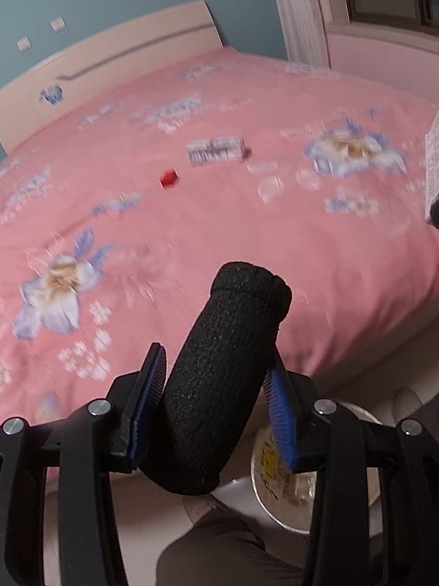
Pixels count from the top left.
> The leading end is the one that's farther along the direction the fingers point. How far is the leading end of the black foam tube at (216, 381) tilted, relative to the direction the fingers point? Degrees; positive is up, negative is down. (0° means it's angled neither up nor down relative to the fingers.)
43
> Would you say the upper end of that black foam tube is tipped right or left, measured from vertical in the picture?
right
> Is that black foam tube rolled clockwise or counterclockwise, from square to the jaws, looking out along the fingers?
clockwise
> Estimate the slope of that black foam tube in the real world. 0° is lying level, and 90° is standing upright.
2 degrees
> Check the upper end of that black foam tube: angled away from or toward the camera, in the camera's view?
away from the camera
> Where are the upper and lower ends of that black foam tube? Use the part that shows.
(259, 267) and (169, 491)
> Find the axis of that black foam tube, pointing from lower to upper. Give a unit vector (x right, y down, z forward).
(0.35, -0.82, 0.46)
